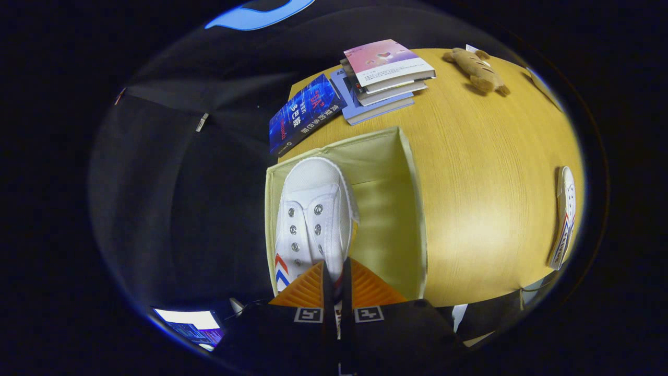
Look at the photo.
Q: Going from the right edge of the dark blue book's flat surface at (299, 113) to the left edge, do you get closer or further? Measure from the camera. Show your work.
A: Normal (right, down, forward): (-0.66, -0.10, -0.74)
Result: further
